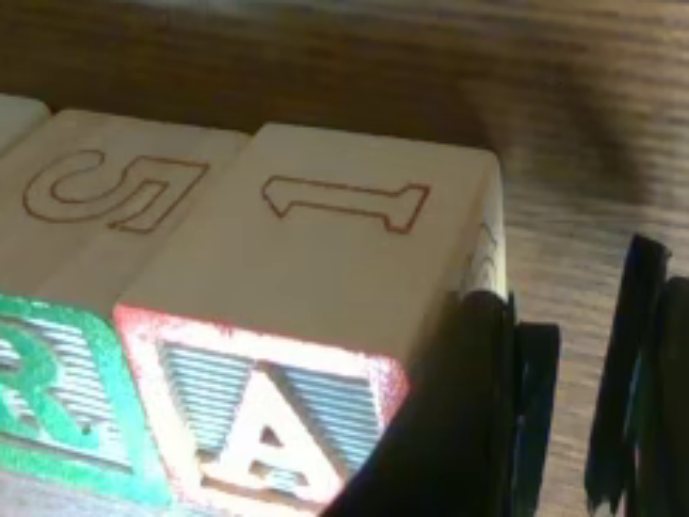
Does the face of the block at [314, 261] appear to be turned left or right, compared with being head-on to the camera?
Left.

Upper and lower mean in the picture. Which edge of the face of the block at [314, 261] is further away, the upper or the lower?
The upper edge.

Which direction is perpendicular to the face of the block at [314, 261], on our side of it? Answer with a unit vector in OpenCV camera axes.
[-0.13, -0.70, -0.70]

